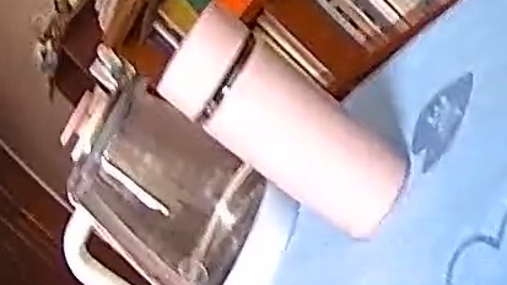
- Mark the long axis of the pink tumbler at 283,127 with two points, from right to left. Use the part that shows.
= 388,212 and 183,37
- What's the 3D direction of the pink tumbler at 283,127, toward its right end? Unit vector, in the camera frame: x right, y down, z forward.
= (0.79, 0.59, 0.16)
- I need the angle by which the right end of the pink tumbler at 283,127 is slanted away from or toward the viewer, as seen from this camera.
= Away by 11°.
